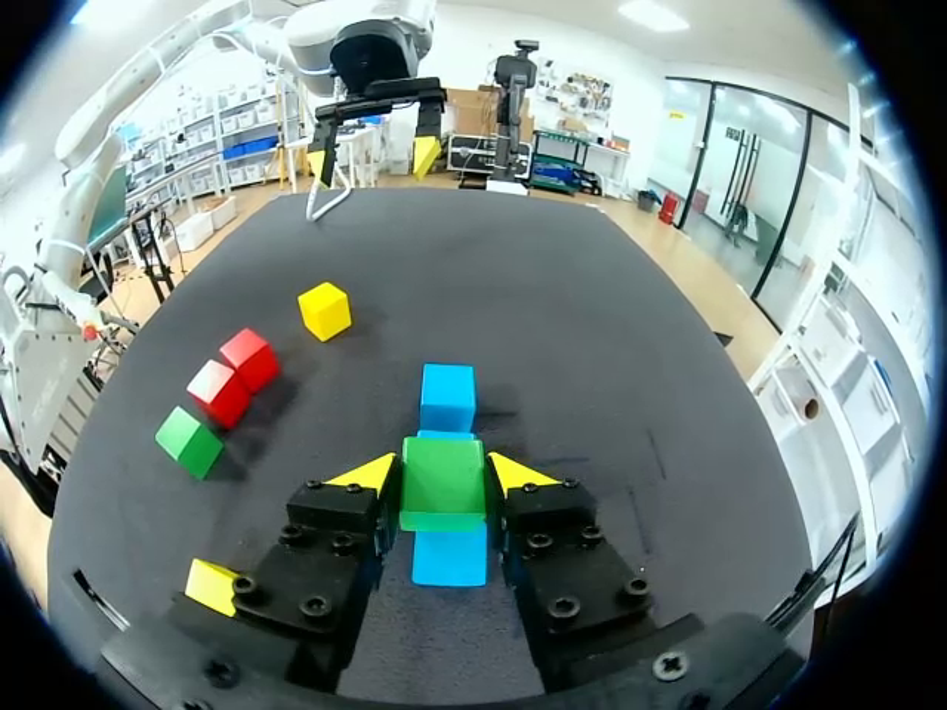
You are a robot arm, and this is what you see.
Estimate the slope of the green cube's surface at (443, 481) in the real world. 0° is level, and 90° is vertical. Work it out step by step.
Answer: Normal (right, down, forward): x=0.10, y=-0.70, z=-0.71
Up: x=0.12, y=-0.69, z=-0.71
Result: 1°
